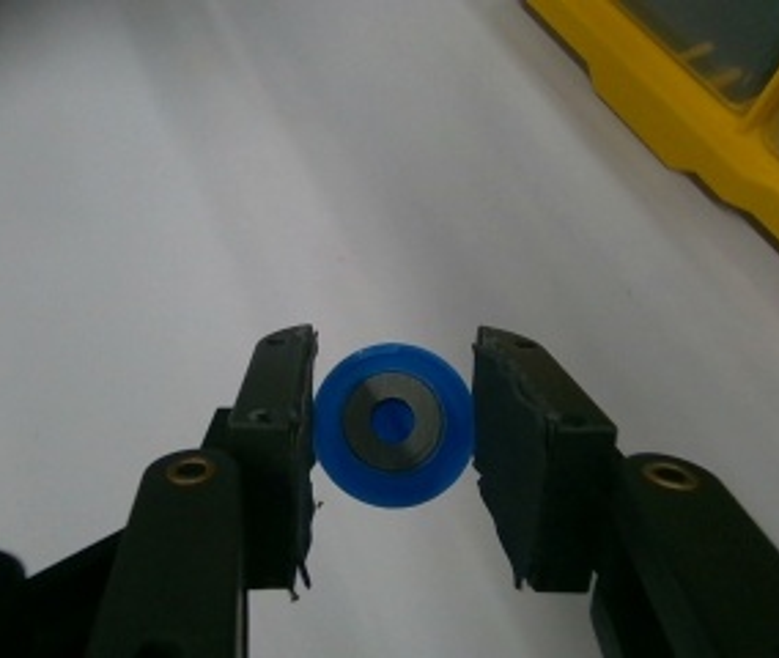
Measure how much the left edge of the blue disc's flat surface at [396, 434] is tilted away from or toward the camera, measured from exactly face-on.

Toward the camera by 2°.

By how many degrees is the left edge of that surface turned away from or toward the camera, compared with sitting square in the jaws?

Away from the camera by 5°.

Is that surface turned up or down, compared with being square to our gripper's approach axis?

Up.

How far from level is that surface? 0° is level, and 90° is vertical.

14°.

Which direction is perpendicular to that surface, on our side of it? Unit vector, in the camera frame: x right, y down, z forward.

[0.02, -0.18, -0.98]

